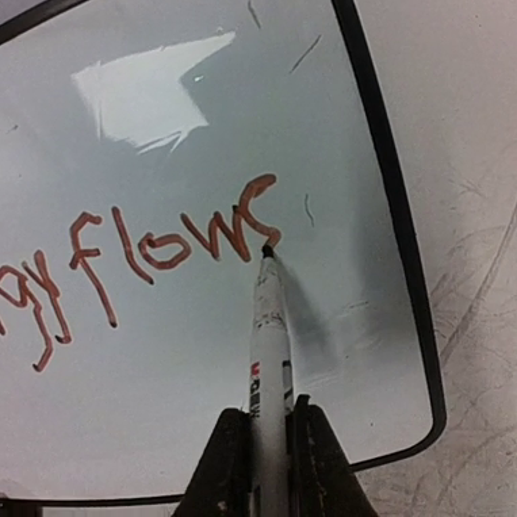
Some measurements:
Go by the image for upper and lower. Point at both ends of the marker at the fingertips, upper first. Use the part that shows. x=268, y=245 and x=271, y=516
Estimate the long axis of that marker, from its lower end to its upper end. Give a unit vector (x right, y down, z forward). x=0.01, y=-0.47, z=0.88
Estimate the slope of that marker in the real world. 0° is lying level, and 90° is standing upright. 31 deg
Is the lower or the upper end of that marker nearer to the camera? The lower end
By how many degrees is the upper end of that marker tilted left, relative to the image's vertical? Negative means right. 1
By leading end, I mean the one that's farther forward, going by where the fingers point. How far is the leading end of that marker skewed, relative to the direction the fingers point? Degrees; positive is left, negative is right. 0
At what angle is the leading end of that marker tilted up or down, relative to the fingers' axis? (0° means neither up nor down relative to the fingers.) 6 deg down
